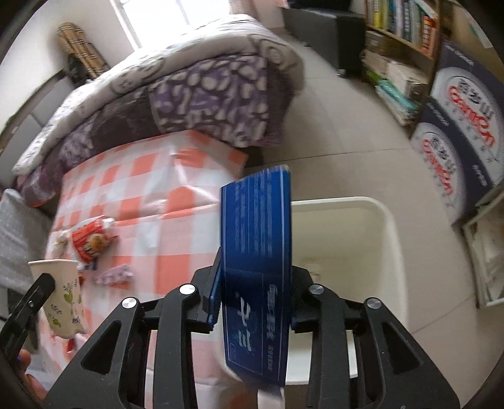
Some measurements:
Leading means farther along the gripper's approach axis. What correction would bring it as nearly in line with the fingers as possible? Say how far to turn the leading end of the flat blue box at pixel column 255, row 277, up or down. turn it 67 deg down
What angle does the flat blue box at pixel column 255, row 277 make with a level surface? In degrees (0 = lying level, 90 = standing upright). 19 deg
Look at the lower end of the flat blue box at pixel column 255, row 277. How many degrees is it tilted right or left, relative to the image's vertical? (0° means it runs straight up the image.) 0 deg
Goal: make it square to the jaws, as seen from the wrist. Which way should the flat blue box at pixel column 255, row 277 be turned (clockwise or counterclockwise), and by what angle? 0 deg
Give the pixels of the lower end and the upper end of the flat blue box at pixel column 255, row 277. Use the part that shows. column 253, row 386 and column 255, row 165
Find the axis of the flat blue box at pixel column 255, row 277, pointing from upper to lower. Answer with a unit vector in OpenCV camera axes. (-0.01, 0.99, -0.15)
